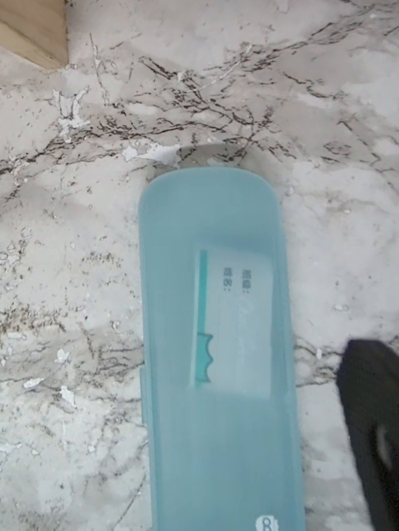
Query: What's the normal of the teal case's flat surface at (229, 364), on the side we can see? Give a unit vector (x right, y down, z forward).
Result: x=0.05, y=0.26, z=-0.96
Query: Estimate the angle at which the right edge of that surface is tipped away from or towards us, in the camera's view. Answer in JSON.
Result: {"direction": "away", "degrees": 6}
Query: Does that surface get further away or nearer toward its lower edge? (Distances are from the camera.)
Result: further away
